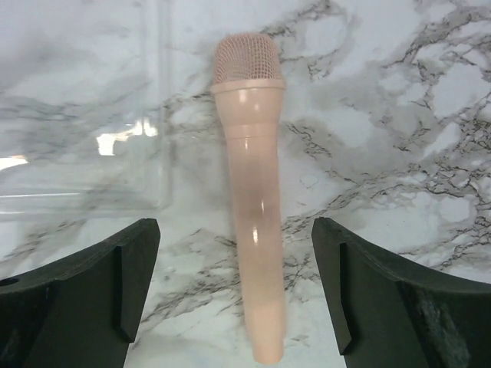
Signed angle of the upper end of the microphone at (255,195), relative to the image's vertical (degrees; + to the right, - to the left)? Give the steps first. Ends: upper (242,33); lower (270,364)
Result: -5
